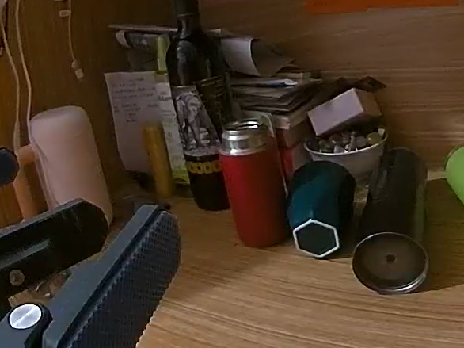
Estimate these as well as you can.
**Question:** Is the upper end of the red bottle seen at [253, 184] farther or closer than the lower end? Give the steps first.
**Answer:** Ends: upper [241, 121]; lower [267, 246]
Axis, lower to upper (right, down, forward): (-0.19, -0.93, -0.31)
Result: closer

